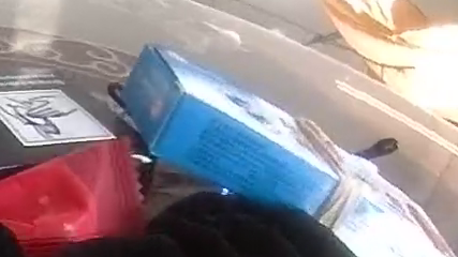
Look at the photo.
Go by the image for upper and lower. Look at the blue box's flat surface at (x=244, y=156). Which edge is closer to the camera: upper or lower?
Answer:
Upper
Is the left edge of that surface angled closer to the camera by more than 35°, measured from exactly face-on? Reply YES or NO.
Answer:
NO
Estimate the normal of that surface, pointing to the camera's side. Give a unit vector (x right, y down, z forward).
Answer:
(0.41, 0.26, -0.88)
